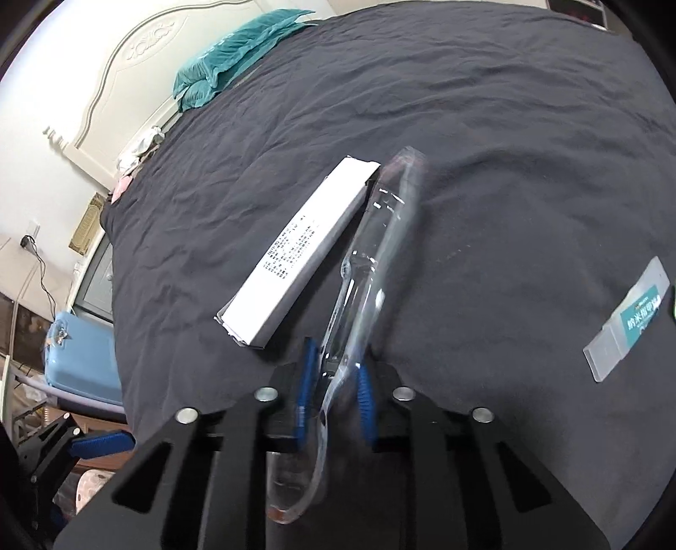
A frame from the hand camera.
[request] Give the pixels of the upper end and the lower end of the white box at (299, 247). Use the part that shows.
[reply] (367, 154) and (237, 343)
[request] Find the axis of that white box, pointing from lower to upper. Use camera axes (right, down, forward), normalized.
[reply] x=0.52, y=-0.83, z=0.21
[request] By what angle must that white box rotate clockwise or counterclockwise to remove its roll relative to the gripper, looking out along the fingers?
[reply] Turn it 35° counterclockwise.
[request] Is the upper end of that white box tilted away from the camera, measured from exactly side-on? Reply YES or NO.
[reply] YES
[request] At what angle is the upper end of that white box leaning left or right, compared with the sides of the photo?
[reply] 34° right.
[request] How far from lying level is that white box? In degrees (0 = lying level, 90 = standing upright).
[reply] 2°.
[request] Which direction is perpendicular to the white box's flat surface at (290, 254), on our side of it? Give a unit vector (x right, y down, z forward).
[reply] x=-0.36, y=-0.45, z=-0.82
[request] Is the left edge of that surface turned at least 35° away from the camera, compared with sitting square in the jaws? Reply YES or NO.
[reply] NO
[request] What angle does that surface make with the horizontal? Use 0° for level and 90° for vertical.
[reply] 4°.
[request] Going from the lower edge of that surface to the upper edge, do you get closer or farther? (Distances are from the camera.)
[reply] Farther.
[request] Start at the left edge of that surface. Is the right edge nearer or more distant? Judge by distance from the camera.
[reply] Nearer.
